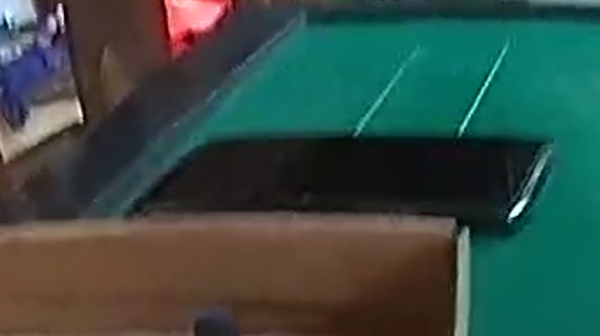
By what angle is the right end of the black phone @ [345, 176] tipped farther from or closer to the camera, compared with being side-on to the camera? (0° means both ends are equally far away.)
closer by 25°
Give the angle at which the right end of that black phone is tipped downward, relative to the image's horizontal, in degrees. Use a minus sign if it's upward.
1
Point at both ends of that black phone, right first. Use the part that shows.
[553, 188] and [136, 178]
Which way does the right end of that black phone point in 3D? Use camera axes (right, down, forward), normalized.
[0.89, -0.02, -0.45]
